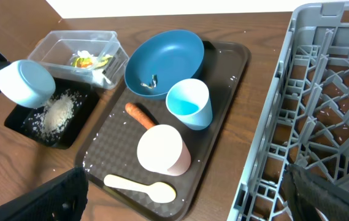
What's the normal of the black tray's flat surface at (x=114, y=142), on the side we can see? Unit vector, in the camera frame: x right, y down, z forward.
[-0.37, -0.48, -0.80]
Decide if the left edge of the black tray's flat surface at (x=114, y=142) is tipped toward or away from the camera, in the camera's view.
away
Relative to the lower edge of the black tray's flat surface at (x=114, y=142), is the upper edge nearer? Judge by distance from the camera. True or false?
false
